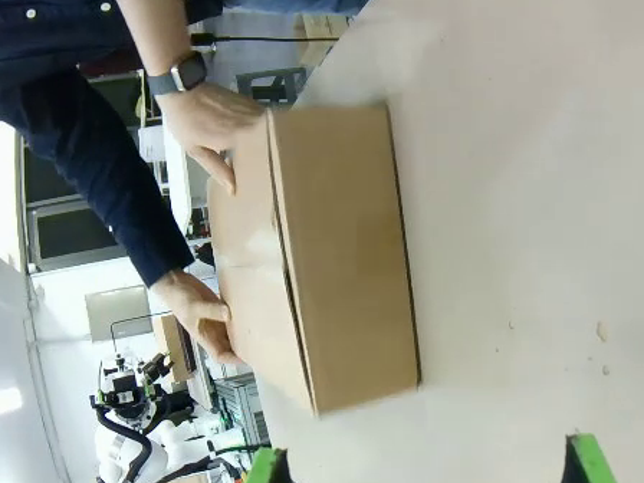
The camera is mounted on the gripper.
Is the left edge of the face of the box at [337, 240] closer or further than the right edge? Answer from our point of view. Closer.
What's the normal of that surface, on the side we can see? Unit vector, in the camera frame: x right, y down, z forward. x=0.35, y=-0.07, z=-0.93
